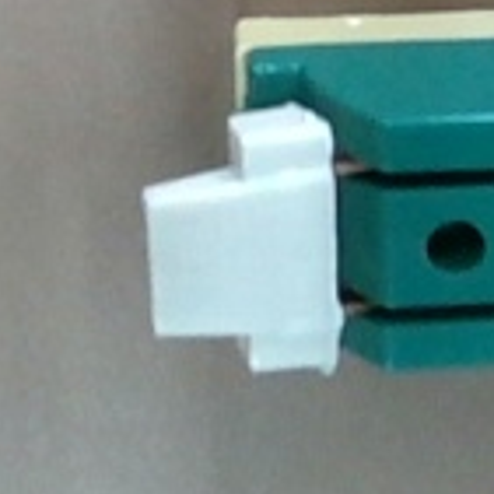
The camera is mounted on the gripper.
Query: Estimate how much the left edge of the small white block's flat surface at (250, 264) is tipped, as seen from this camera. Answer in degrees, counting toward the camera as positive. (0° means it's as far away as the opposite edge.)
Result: 4
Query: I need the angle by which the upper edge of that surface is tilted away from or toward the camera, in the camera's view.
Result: Toward by 27 degrees
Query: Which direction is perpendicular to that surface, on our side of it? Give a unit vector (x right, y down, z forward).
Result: [0.07, 0.44, -0.90]
